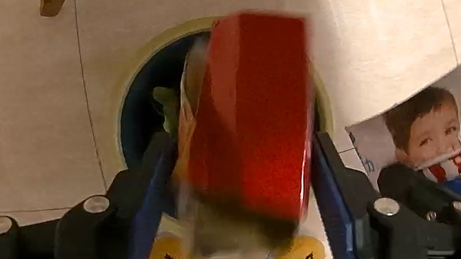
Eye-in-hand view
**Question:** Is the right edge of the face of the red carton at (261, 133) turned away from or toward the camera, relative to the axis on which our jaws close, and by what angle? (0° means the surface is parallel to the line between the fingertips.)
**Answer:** toward by 8 deg

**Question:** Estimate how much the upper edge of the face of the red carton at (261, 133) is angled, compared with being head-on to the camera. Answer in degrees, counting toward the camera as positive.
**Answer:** -2

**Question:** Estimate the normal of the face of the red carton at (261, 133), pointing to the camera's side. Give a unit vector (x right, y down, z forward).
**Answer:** x=-0.14, y=-0.04, z=-0.99

